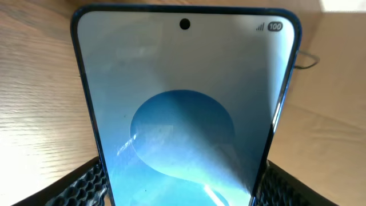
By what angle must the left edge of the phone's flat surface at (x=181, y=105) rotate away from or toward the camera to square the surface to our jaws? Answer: Turn it toward the camera by 1 degree
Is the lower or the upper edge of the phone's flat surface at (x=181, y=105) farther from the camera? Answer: Lower
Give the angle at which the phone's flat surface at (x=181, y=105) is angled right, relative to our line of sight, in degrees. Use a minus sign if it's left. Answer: -2
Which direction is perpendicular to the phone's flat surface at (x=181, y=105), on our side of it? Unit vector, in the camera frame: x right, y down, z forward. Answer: [-0.03, 0.40, -0.91]
